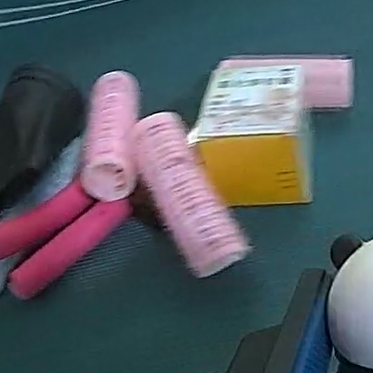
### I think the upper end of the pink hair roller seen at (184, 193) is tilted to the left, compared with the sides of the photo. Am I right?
yes

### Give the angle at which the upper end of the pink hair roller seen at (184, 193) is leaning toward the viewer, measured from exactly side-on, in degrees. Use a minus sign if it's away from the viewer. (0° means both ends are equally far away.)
-20

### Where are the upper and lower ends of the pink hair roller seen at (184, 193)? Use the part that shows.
(148, 116) and (223, 269)

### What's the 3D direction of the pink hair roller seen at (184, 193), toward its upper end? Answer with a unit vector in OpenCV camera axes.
(-0.42, -0.84, 0.34)

